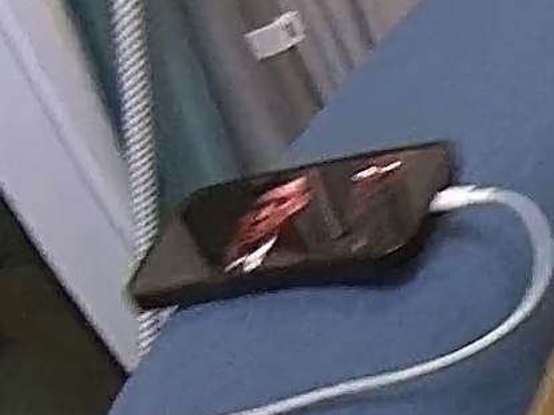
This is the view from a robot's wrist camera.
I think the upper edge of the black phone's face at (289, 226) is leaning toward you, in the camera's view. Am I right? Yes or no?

no

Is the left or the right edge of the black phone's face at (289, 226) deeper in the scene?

left

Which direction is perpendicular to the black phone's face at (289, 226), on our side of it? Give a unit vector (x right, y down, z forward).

(-0.45, -0.77, -0.46)

